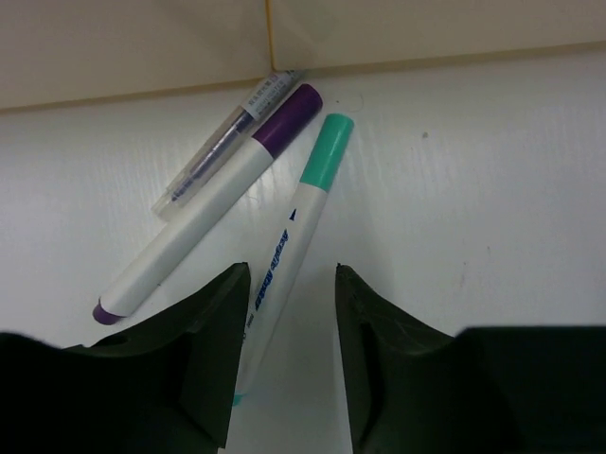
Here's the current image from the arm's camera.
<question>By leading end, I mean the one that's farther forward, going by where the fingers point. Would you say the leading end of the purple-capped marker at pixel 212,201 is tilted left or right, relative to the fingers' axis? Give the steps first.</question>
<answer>Ends: upper 316,91; lower 99,322
Axis, lower to upper (right, down, forward): (0.69, -0.73, -0.02)
Fingers: (0.00, -0.76, 0.64)
Result: right</answer>
